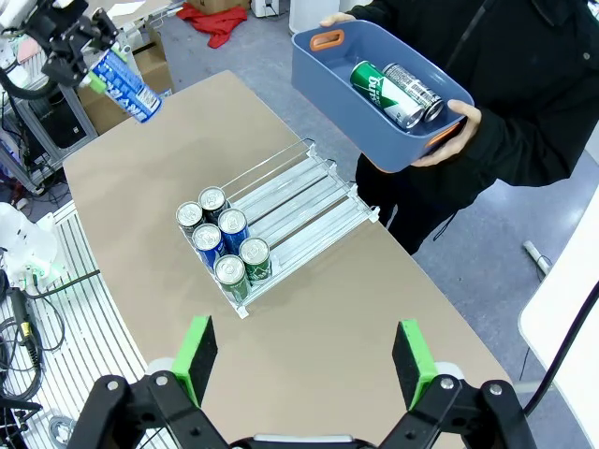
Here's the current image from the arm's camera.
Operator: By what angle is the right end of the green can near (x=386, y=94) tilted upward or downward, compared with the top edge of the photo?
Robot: Down by 40°.
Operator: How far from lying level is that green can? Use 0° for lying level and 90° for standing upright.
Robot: 2°.
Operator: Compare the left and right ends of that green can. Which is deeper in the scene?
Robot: Left.
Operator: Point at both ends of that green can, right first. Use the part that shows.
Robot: (x=418, y=122) and (x=353, y=68)
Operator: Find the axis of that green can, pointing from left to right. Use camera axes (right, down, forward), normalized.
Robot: (0.61, 0.73, -0.31)
